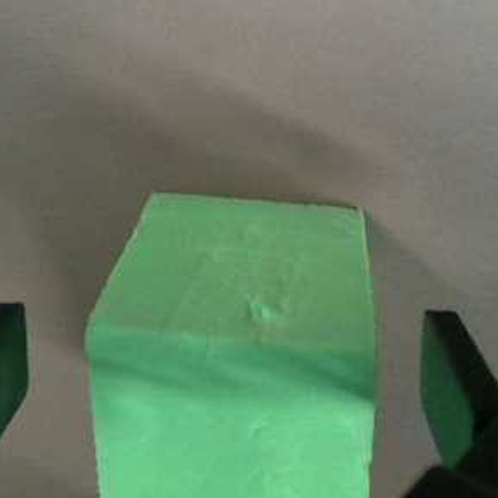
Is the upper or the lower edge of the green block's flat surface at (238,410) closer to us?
Upper.
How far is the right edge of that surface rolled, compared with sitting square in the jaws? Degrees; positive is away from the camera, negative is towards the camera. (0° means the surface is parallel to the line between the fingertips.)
-4
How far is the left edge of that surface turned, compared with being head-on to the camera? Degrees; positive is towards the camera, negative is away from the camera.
-8
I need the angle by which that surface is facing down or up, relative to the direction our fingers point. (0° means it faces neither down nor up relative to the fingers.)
Down by 11 degrees.
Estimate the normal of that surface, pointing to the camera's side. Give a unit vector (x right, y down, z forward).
(-0.09, 0.49, -0.87)
